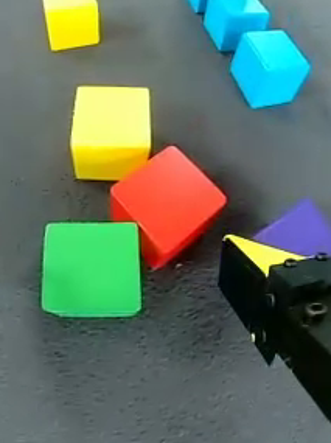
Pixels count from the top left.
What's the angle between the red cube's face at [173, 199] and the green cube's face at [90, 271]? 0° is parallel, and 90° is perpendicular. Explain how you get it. Normal (right, down, forward): x=0.14, y=-0.32, z=-0.94
Other normal: x=0.12, y=-0.31, z=-0.94
Result: 1°
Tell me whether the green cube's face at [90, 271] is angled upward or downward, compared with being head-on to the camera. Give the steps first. Normal (right, down, forward): x=0.12, y=-0.31, z=-0.94
Result: upward
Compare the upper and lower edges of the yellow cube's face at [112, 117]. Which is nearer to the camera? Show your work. Normal (right, down, forward): x=0.13, y=-0.32, z=-0.94
Result: the lower edge
